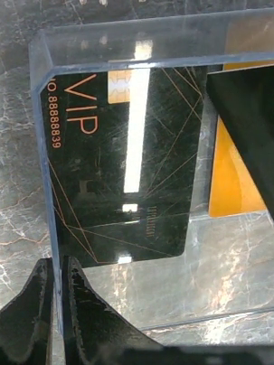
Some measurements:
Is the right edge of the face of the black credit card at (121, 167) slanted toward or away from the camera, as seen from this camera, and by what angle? 14 deg away.
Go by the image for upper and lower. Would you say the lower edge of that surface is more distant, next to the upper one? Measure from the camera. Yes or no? Yes.
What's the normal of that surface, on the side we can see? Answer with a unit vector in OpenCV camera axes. (0.24, 0.49, -0.84)
